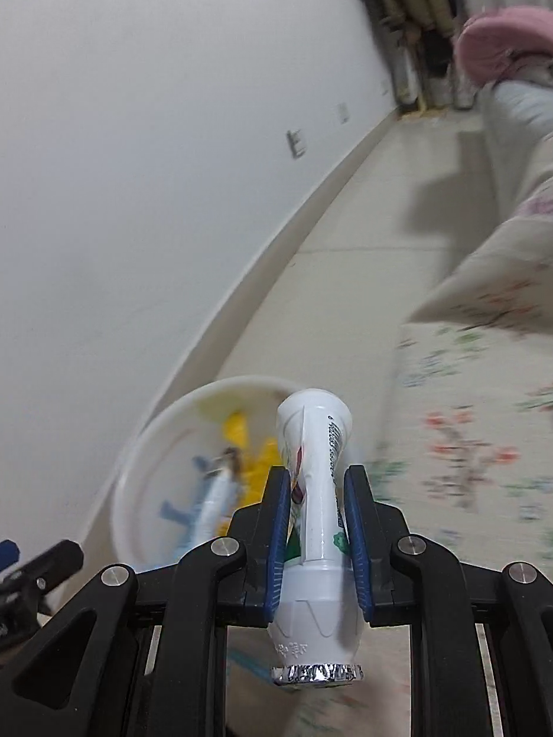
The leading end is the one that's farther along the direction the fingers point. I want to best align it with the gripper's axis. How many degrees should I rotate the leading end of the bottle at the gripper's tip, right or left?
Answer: turn it 2 degrees right
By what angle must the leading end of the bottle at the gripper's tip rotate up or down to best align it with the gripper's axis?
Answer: turn it 23 degrees down
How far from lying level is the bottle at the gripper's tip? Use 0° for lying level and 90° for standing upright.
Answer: 13 degrees
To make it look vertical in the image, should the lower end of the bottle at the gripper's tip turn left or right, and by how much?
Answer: turn it 2 degrees left
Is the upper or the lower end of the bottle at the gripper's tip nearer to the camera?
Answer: lower
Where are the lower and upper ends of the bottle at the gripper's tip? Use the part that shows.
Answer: [321, 685] and [312, 389]
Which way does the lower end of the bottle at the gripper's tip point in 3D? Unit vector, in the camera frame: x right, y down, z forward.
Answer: x=-0.06, y=0.58, z=-0.81
